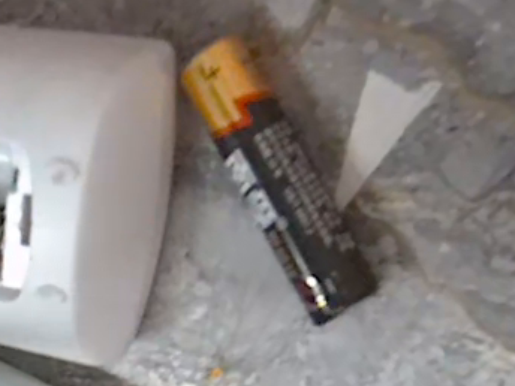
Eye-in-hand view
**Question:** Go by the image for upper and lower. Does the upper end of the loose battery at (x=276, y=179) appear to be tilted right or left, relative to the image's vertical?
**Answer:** Left.

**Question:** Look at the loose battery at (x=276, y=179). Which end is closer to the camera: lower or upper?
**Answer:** Lower.

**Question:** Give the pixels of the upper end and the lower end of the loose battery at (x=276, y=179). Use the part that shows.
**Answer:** (x=202, y=46) and (x=348, y=309)

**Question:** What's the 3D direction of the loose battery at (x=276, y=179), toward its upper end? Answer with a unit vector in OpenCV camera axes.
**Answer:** [-0.52, -0.84, 0.16]

